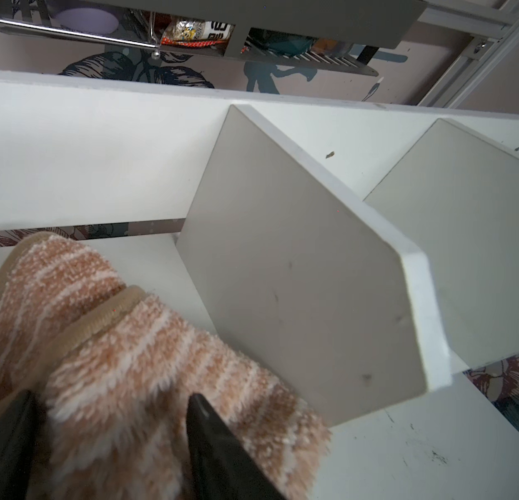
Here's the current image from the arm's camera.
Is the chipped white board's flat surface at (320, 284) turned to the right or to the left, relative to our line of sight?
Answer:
To the left
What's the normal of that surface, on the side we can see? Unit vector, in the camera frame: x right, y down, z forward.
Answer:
[-0.73, 0.11, -0.67]
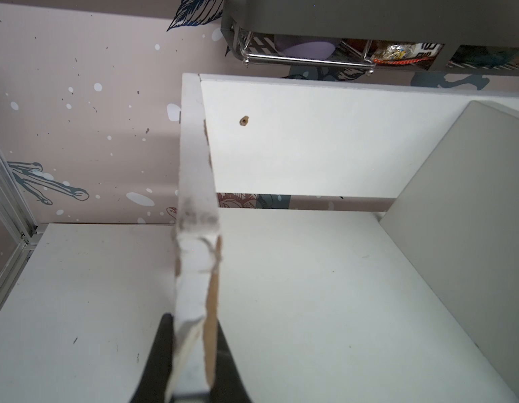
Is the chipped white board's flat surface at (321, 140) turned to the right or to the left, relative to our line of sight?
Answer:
To the right
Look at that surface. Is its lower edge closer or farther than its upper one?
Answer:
Farther
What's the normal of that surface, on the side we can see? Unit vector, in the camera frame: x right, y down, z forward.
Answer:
[0.25, 0.67, -0.70]
